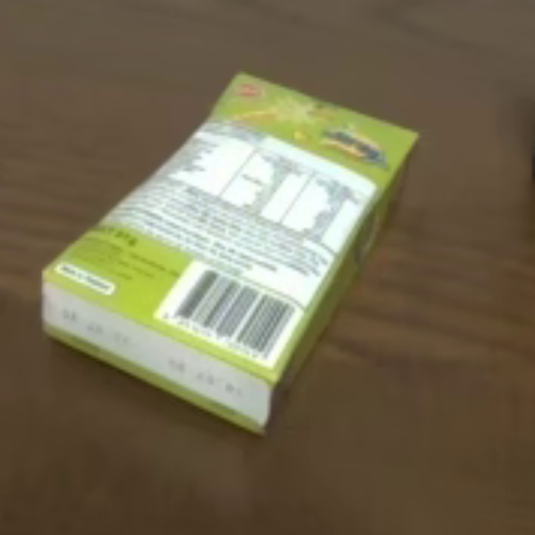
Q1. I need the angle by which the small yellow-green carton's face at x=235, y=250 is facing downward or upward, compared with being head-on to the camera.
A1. 46 degrees upward

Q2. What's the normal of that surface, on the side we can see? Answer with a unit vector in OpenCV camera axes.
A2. x=0.16, y=-0.70, z=-0.69

